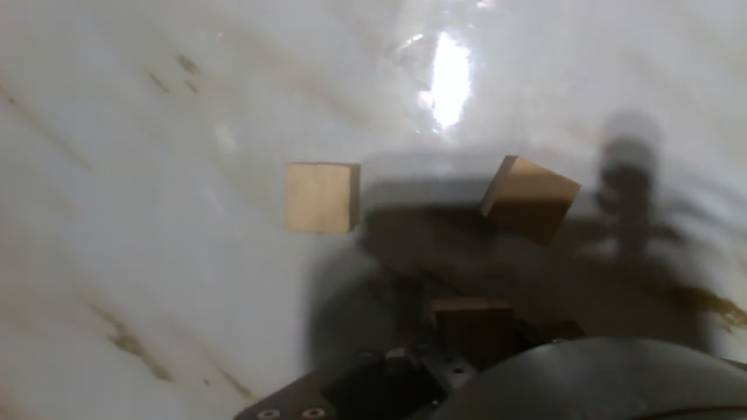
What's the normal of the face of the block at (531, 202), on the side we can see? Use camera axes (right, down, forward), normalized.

[-0.11, 0.14, -0.98]

